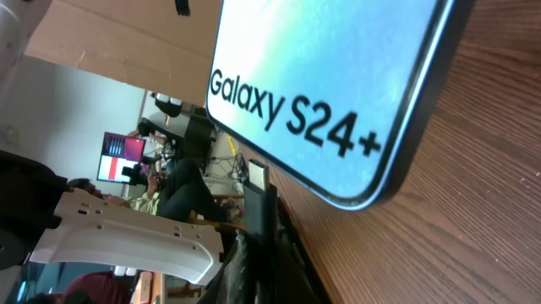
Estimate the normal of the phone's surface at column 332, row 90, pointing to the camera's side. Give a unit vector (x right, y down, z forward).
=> (-0.77, -0.03, -0.64)
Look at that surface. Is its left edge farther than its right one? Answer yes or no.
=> Yes
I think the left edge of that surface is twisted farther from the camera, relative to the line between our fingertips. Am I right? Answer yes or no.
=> Yes
